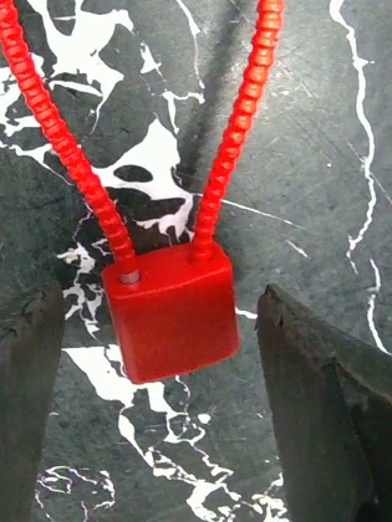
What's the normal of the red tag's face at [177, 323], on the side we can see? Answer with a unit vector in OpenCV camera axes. (0.25, 0.46, -0.85)
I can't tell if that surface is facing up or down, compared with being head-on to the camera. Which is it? down
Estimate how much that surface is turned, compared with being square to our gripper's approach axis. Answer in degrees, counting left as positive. -13
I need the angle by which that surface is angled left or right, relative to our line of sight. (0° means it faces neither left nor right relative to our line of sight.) right by 15 degrees
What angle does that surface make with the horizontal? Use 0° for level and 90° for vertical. 3 degrees
